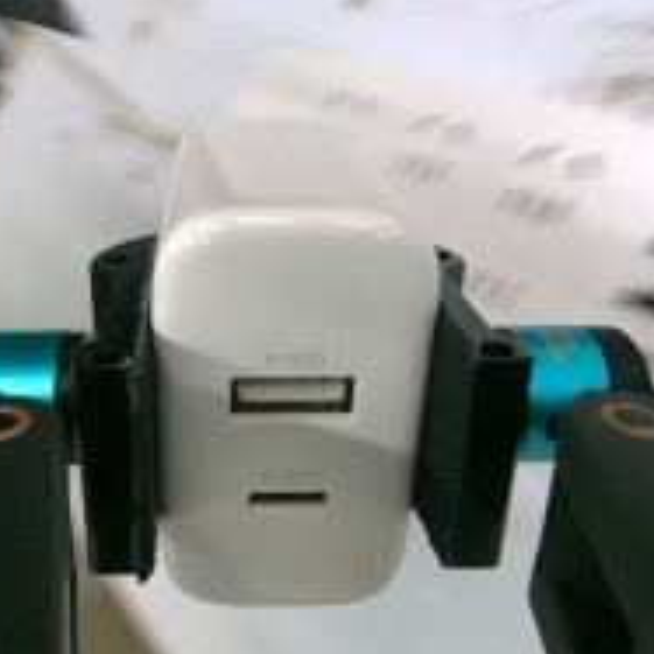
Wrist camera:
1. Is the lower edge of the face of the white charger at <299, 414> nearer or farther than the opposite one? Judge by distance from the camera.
Farther.
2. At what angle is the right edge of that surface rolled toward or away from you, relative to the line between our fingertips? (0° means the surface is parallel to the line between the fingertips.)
1 deg toward.
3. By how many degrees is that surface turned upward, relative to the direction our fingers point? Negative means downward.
-1
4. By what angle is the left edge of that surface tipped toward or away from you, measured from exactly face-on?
8 deg toward.
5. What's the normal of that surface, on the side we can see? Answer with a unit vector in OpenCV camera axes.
x=0.15, y=0.35, z=-0.92
